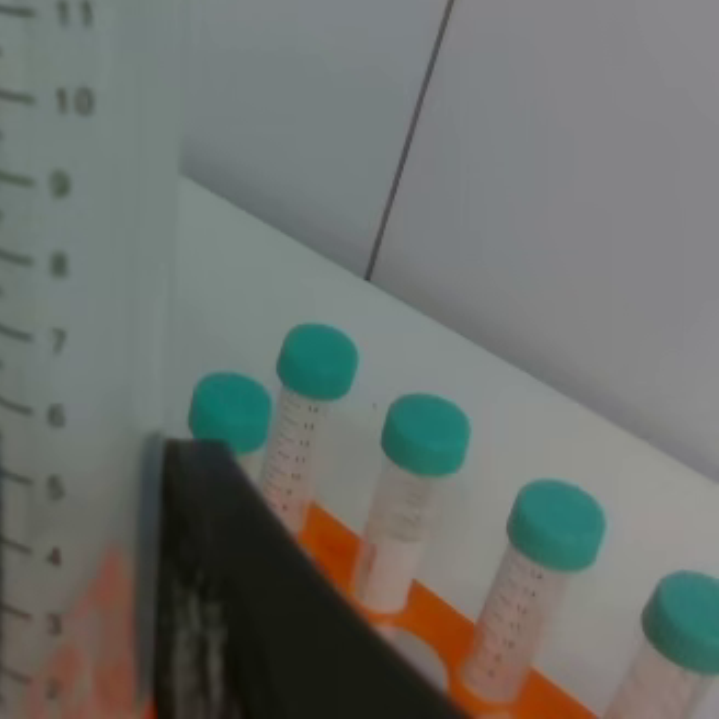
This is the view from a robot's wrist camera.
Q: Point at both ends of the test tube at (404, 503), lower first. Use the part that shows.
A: (374, 613) and (435, 395)
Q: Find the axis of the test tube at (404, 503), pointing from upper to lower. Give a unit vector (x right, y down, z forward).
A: [-0.14, 0.62, 0.78]
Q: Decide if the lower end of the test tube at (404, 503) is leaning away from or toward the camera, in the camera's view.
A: away
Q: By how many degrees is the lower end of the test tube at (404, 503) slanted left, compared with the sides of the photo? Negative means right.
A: 16
